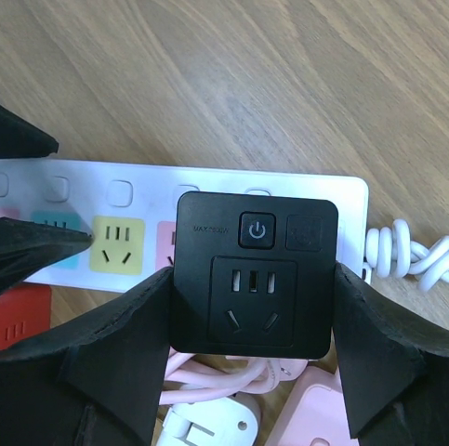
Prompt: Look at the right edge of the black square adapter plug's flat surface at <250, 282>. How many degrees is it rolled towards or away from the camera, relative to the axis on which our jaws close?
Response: Away by 2°

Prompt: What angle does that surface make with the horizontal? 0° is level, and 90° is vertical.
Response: 11°

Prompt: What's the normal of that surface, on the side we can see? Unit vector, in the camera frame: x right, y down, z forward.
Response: (-0.08, -0.12, -0.99)

